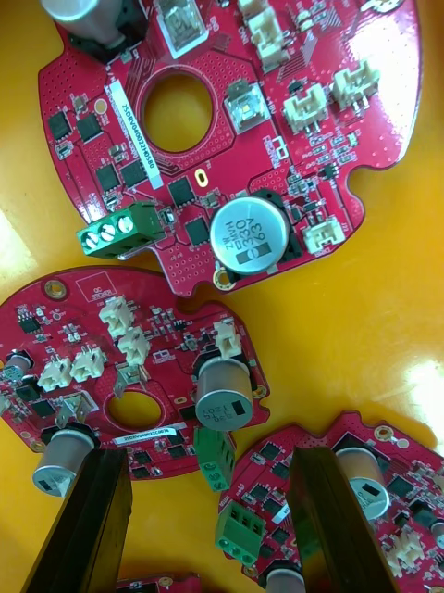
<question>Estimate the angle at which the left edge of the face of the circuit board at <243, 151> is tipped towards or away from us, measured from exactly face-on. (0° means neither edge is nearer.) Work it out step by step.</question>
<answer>Normal (right, down, forward): (-0.23, 0.23, -0.95)
Result: 10° away from us.</answer>
